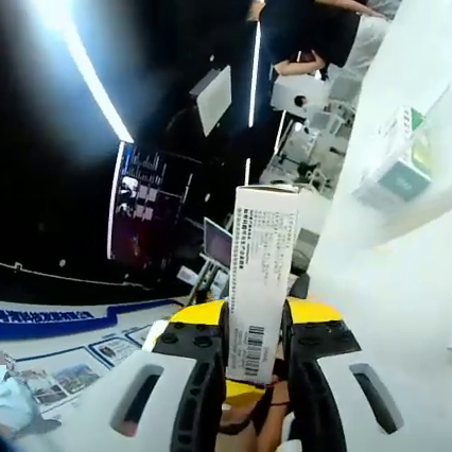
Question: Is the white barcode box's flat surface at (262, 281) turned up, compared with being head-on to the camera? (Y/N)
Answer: N

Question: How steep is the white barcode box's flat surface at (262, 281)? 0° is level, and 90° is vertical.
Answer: 88°

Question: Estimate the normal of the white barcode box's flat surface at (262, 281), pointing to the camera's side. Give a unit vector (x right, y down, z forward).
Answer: (-0.21, 0.14, -0.97)

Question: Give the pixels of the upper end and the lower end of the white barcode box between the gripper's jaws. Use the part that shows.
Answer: (268, 184) and (249, 382)

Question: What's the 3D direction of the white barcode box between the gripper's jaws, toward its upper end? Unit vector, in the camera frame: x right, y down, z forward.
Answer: (0.07, -0.99, -0.15)

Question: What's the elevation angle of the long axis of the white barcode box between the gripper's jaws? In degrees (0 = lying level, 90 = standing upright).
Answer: 20°

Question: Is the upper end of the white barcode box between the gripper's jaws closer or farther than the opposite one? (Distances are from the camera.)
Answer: Closer

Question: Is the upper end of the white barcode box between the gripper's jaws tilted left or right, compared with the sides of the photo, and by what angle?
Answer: 5° right

